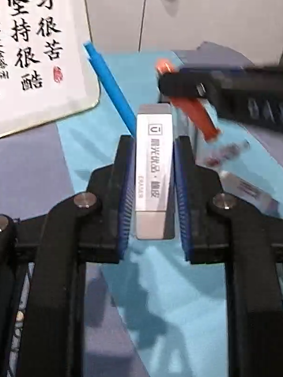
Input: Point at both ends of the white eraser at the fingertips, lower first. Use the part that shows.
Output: x=155, y=240 and x=156, y=103
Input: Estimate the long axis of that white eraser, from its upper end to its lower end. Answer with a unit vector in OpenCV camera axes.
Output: (-0.02, 0.99, -0.16)
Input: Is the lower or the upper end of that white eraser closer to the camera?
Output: Lower.
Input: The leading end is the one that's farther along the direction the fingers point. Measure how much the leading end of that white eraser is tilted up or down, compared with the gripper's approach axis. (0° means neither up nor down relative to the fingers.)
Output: 42° up.
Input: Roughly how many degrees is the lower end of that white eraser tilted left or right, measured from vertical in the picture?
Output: 0°.
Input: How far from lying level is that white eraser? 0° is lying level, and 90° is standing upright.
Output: 29°.
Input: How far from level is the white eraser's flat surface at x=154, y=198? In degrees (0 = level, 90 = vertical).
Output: 33°.
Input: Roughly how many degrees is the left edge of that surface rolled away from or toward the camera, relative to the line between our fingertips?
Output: 3° away.
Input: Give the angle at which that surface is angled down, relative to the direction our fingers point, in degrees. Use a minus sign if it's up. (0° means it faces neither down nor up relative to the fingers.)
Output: -45
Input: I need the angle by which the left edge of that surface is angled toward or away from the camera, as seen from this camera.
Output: 3° away.
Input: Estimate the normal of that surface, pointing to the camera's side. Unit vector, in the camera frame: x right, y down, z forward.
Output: (-0.09, -0.12, -0.99)
